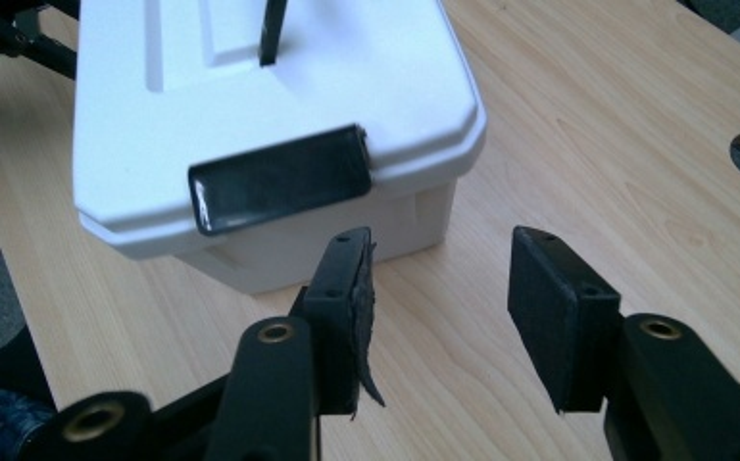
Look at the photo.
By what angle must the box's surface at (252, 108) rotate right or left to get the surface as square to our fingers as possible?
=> Turn it right by 5 degrees
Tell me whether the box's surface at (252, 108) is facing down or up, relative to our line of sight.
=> Up
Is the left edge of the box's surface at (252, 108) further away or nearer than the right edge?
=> Further away
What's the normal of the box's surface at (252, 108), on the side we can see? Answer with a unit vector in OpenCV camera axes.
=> x=-0.13, y=-0.40, z=-0.91
